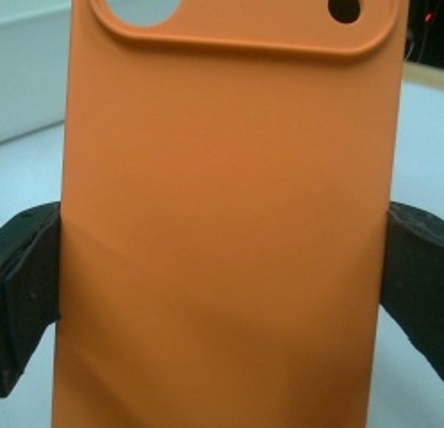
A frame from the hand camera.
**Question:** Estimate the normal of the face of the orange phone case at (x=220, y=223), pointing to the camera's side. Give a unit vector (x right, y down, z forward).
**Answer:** x=0.06, y=0.10, z=-0.99

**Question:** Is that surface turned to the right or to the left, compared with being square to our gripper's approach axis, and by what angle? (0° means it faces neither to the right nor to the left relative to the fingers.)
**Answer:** 2 degrees to the left.

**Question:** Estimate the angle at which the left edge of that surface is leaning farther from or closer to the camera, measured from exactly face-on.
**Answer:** 3 degrees closer to the camera.

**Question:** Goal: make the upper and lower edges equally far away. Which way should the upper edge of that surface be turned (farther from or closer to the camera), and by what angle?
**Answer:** Turn it 7 degrees farther from the camera.

